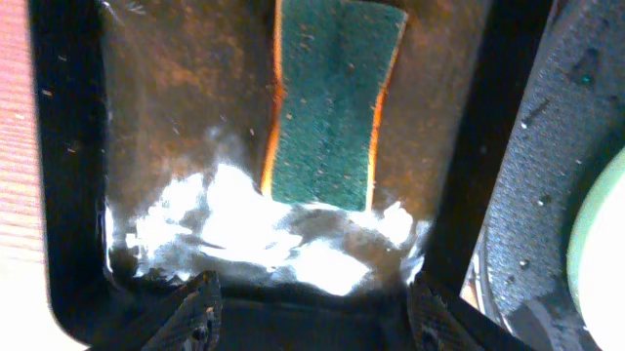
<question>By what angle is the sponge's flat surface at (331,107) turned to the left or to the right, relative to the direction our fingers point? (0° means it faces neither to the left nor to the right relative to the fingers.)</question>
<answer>Right by 5°.</answer>
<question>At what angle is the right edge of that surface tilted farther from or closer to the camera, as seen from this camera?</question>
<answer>Farther by 8°.</answer>
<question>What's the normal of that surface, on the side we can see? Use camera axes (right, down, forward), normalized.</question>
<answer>[0.08, 0.28, -0.96]</answer>
